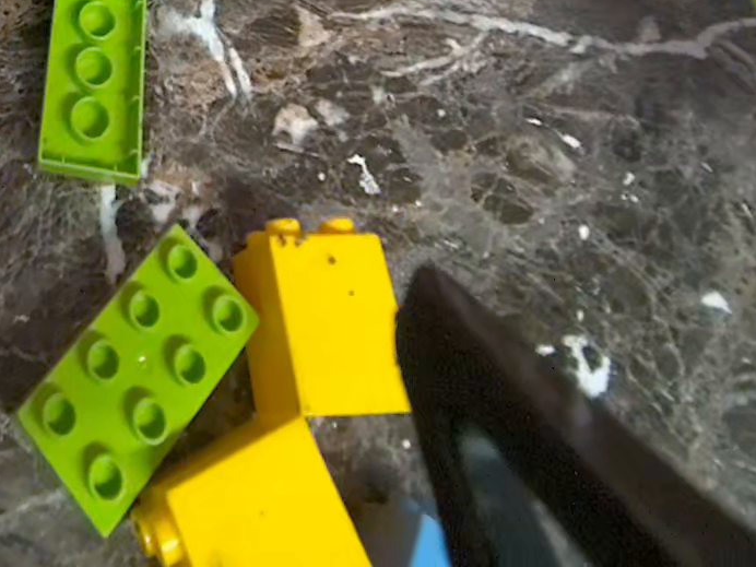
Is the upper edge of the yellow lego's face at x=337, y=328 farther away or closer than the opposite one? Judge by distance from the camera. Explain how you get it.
Normal (right, down, forward): (0.47, -0.18, -0.87)
Result: farther away
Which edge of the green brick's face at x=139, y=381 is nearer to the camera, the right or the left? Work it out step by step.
Normal (right, down, forward): (0.46, -0.19, -0.87)
Result: left
